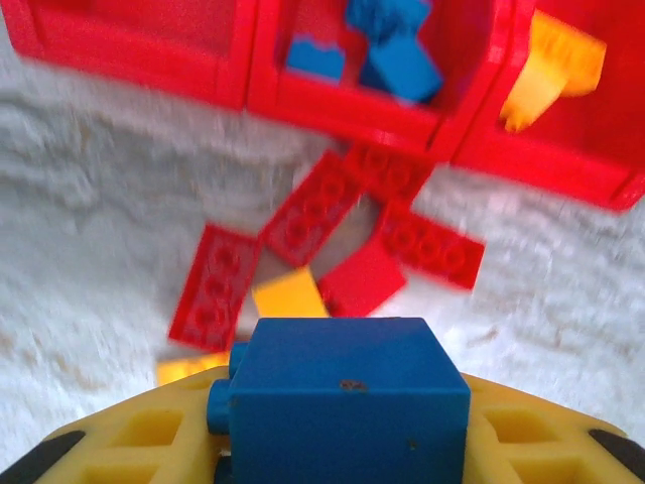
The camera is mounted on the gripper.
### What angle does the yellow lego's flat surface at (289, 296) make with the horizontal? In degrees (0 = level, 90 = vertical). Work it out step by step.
Normal (right, down, forward): [0.15, -0.15, -0.98]
Up: [0.15, -0.16, -0.98]
Result: 1 deg

